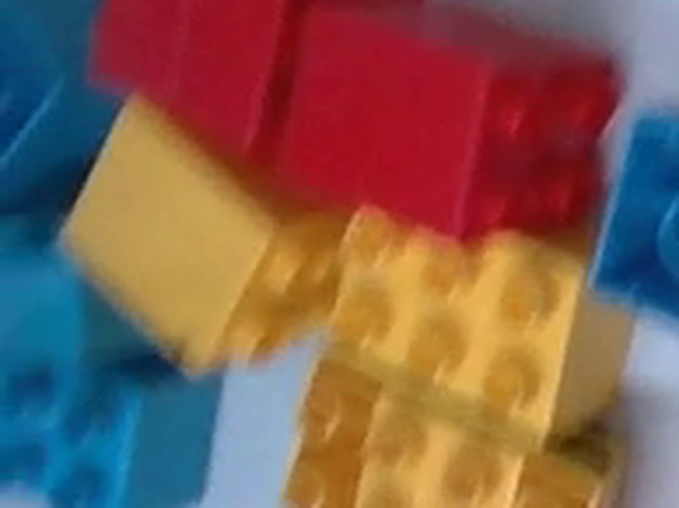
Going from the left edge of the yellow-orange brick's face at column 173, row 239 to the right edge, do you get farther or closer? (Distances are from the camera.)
Closer
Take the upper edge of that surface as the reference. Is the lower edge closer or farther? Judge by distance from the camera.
Farther
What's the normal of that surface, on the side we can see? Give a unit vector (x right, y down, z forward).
[-0.71, 0.17, -0.68]
